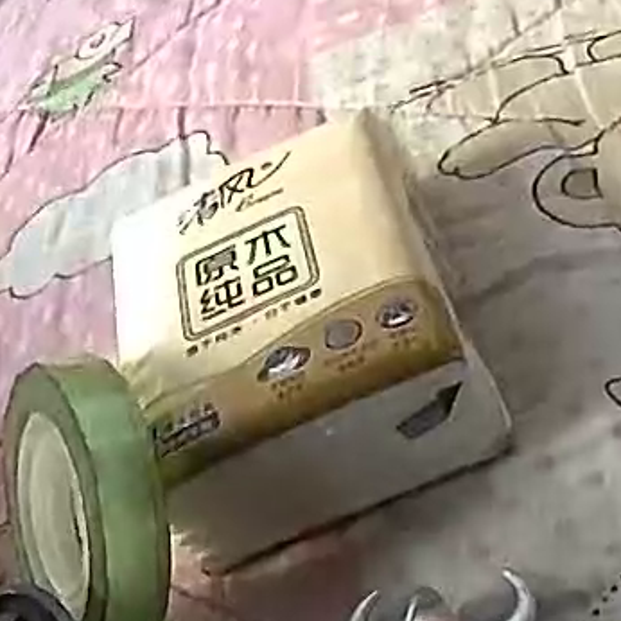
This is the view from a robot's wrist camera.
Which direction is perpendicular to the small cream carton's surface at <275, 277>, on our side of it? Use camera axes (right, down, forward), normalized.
x=-0.39, y=-0.67, z=-0.63

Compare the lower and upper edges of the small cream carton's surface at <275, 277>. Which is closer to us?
Lower.

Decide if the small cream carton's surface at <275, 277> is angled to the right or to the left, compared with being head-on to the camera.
Left.

